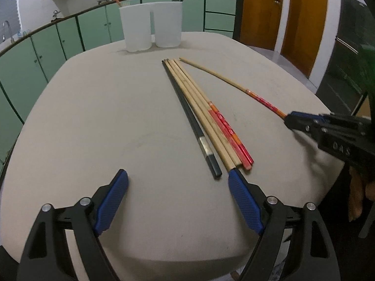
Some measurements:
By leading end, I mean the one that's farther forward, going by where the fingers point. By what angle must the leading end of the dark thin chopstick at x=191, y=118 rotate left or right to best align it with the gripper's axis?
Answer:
turn it right by 17°
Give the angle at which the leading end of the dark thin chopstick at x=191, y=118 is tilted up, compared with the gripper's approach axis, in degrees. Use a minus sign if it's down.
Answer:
31
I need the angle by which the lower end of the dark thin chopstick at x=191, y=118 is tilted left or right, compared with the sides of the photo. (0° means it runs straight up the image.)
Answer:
right by 26°
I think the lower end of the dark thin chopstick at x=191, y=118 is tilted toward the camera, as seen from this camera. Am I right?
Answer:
yes
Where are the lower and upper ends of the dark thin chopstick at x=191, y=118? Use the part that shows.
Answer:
x=219, y=177 and x=162, y=60
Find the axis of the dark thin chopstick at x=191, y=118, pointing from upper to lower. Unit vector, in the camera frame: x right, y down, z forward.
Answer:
(0.30, 0.75, -0.59)
